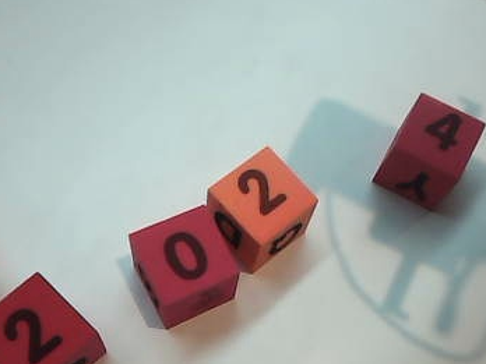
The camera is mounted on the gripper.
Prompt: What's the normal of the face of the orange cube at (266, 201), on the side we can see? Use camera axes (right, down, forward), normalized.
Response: x=0.09, y=-0.45, z=-0.89

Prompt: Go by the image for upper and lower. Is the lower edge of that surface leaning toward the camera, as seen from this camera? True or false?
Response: True.

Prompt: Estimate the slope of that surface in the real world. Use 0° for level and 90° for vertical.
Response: 1°.

